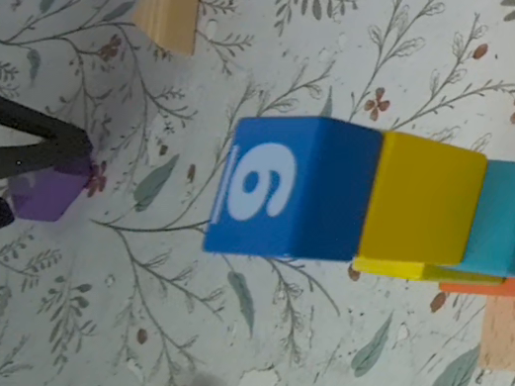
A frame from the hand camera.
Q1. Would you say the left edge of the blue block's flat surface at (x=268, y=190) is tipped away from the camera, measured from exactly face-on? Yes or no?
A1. yes

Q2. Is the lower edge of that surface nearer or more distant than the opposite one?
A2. nearer

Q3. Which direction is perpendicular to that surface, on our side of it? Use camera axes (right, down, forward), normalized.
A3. (-0.83, -0.19, -0.52)

